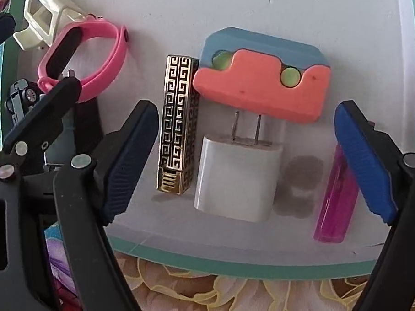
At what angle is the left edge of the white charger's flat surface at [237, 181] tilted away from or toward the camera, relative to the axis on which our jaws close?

7 degrees away.

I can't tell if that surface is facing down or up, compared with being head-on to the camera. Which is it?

Down.

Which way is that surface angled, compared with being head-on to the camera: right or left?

Left.

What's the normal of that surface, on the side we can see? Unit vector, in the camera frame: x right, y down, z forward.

[-0.24, 0.24, -0.94]

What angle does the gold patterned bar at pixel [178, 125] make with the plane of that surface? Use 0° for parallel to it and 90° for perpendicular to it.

1 degree.

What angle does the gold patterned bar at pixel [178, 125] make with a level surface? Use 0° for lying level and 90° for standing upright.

1 degree.

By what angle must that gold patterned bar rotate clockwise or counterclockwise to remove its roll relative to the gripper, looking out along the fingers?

Turn it 3 degrees counterclockwise.

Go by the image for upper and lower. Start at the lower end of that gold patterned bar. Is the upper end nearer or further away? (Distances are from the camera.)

Nearer.

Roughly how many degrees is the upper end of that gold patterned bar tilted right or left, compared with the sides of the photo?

2 degrees right.

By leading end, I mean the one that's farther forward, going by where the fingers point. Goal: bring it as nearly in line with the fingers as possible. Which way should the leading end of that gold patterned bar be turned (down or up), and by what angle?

Turn it 66 degrees down.

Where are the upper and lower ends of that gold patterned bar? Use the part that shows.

[182, 55] and [177, 194]

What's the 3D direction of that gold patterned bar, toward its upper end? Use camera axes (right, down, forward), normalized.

[0.05, -0.96, -0.28]

